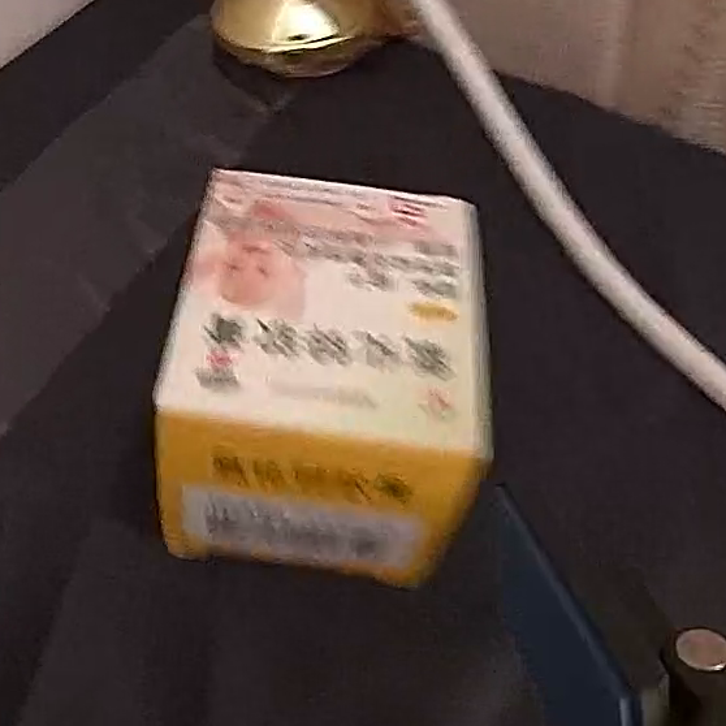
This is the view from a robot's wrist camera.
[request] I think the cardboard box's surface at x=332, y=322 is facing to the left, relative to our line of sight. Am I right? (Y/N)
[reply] N
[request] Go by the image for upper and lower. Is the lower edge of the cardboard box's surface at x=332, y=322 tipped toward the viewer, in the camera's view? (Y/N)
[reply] Y
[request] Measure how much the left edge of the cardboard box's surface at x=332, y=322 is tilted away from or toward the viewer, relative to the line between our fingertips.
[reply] 0 degrees.
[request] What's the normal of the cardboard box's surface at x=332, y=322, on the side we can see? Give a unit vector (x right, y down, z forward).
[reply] [0.16, -0.58, -0.80]
